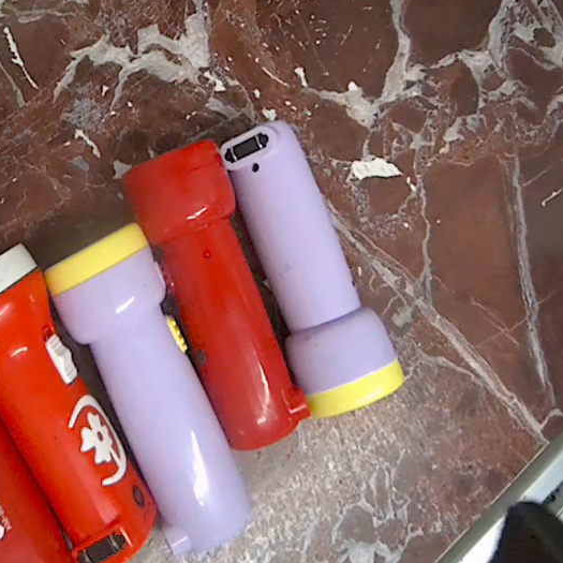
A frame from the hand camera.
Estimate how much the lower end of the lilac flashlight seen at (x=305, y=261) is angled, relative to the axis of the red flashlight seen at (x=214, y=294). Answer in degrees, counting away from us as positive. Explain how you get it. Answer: Ends: lower (x=360, y=407); upper (x=255, y=127)
Axis, upper to lower (right, down, forward): (0.35, 0.94, -0.02)
Other ends: lower (x=269, y=445); upper (x=164, y=155)
Other axis, upper to lower: (0.35, 0.92, 0.14)
Result: -9
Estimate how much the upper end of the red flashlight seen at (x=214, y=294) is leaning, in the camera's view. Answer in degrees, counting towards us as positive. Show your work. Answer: Ends: upper (x=164, y=155); lower (x=269, y=445)
Axis, lower to upper (right, down, forward): (-0.35, -0.92, -0.14)
Result: 8
